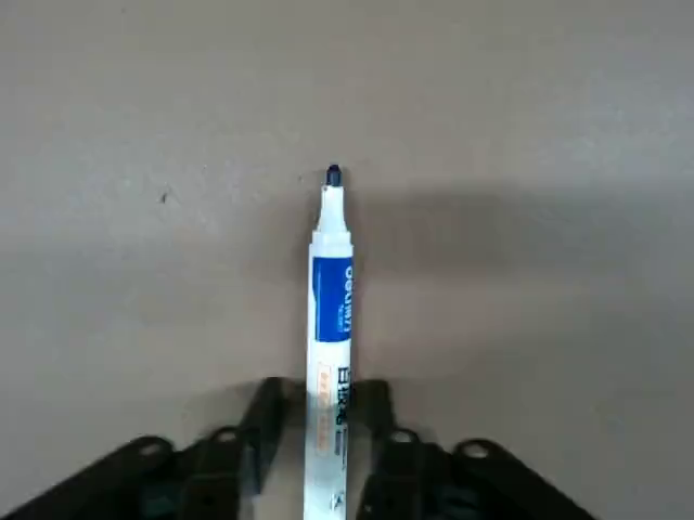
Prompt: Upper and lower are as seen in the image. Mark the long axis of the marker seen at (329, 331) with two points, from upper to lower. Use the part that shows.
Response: (332, 165) and (325, 519)

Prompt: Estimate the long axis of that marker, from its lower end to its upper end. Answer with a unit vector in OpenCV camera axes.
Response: x=0.02, y=-1.00, z=-0.07

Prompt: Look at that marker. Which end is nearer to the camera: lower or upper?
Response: Upper

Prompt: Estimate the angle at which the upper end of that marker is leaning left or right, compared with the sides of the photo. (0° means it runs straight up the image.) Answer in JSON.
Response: {"direction": "right", "degrees": 1}

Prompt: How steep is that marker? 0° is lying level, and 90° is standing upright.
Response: 1°

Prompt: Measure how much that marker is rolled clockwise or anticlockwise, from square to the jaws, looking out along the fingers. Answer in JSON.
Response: {"direction": "clockwise", "degrees": 2}

